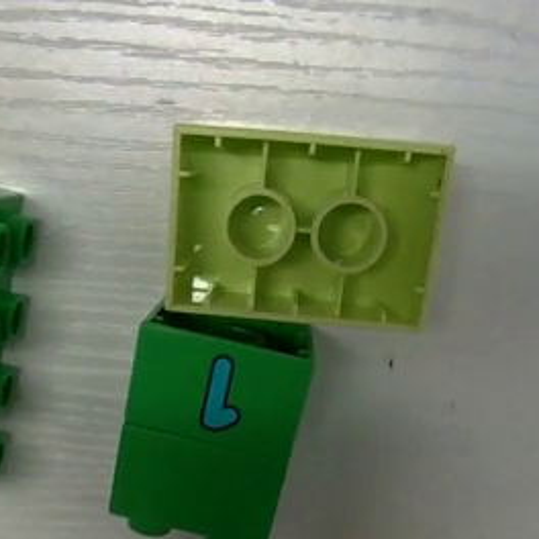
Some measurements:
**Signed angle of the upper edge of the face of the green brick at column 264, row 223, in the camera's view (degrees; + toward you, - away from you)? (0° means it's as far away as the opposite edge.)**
4

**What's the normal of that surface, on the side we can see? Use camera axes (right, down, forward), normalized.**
x=-0.03, y=0.12, z=-0.99

